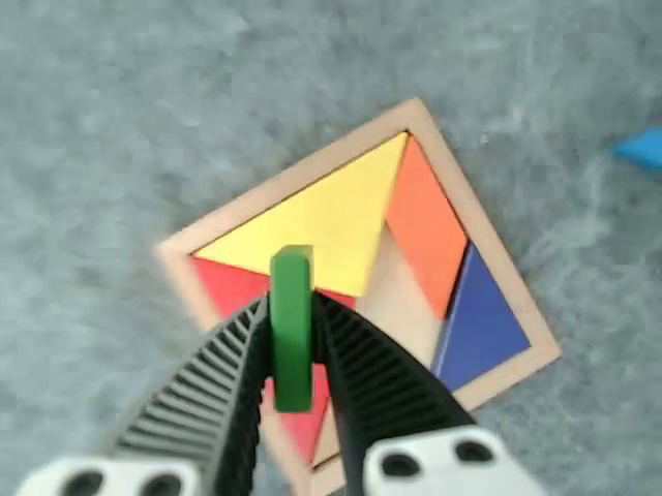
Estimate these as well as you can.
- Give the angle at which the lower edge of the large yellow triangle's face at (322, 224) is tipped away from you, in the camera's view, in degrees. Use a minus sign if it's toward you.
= -4
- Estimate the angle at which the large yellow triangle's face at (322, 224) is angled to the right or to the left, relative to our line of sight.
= To the right by 1 degree.
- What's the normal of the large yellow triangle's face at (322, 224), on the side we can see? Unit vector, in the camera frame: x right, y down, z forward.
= [0.03, -0.01, -1.00]
